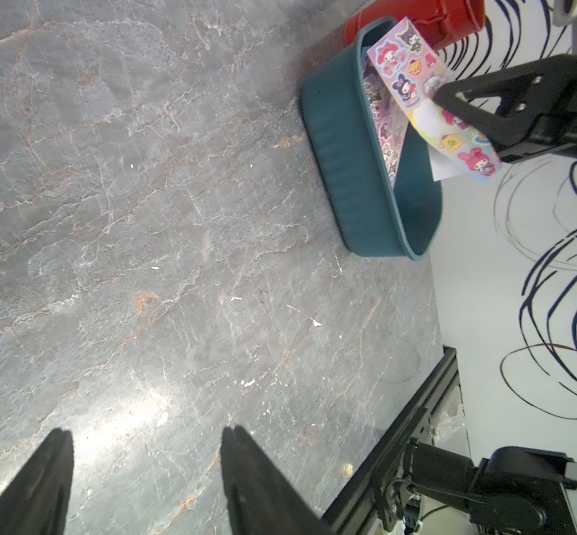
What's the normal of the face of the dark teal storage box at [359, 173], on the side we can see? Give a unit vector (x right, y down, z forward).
[-0.57, 0.52, -0.64]
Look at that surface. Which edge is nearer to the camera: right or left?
Right.
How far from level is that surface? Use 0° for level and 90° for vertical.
80°.
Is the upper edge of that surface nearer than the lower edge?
Yes.
